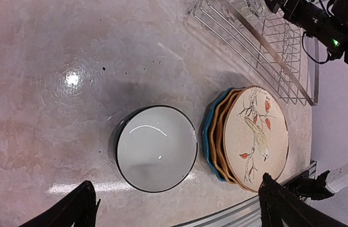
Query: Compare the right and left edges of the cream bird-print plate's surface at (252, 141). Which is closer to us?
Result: Left.
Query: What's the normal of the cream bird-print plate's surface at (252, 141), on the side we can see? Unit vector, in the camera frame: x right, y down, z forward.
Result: x=0.46, y=-0.15, z=-0.88
